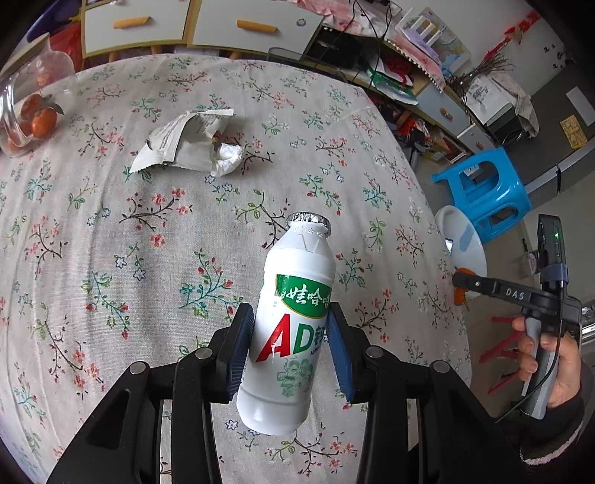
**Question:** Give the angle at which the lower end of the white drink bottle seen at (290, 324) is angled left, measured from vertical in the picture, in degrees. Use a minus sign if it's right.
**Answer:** 12

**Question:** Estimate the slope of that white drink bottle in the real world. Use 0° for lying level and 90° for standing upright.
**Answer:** 12°

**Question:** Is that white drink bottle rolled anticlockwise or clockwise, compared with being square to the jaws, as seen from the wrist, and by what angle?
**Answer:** 13° clockwise

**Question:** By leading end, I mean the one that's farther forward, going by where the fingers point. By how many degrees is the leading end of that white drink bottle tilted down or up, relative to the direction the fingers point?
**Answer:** 63° up

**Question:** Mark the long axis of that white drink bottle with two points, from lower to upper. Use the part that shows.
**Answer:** (265, 433) and (312, 213)

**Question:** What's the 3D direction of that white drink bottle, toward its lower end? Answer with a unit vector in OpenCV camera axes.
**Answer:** [-0.20, 0.95, -0.24]

